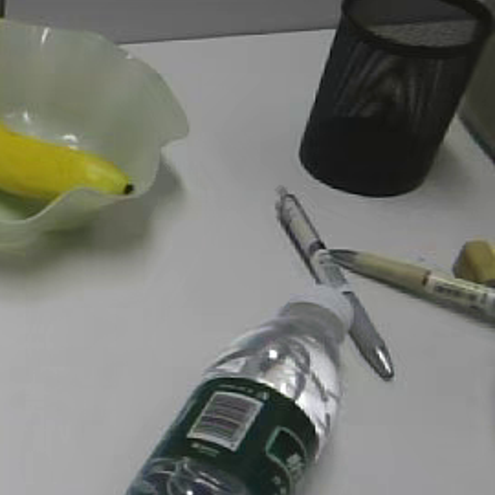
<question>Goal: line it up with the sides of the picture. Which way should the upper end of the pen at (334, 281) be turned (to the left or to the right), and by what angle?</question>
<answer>turn it to the right by 33°</answer>
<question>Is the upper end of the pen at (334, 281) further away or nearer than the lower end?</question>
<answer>further away</answer>
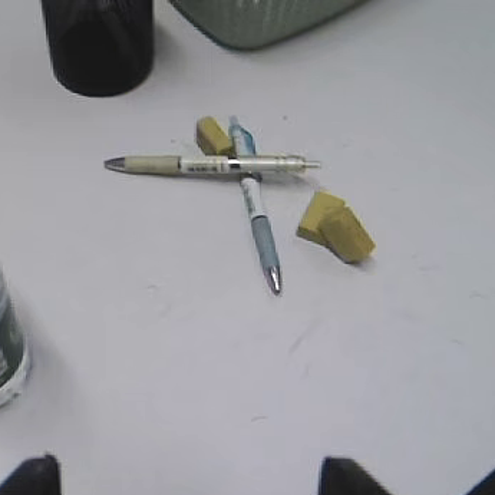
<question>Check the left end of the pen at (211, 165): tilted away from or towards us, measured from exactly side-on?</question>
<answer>away from us</answer>
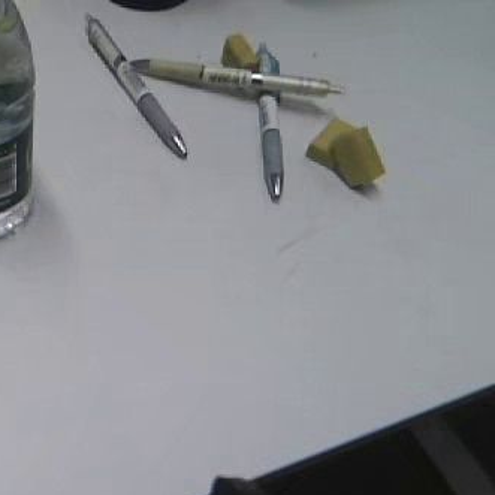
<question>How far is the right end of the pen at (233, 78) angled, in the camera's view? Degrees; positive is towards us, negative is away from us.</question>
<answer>6</answer>
